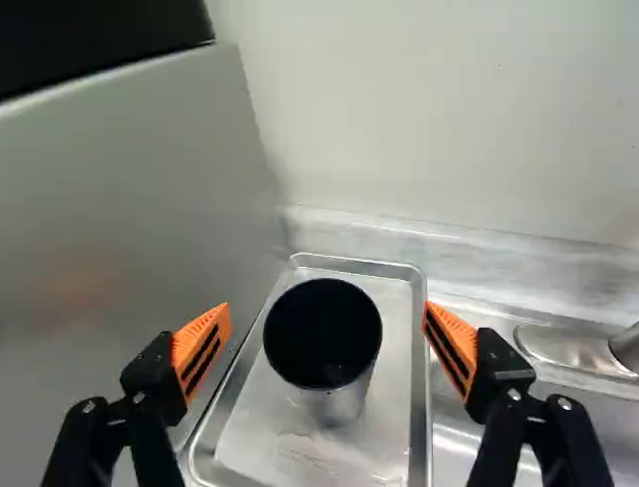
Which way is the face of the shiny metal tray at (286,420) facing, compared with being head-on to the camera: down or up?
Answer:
Up.
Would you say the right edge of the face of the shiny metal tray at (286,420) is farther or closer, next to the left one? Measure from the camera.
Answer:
Closer.
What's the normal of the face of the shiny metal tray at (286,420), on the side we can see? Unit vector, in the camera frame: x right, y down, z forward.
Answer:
[-0.10, -0.73, -0.67]
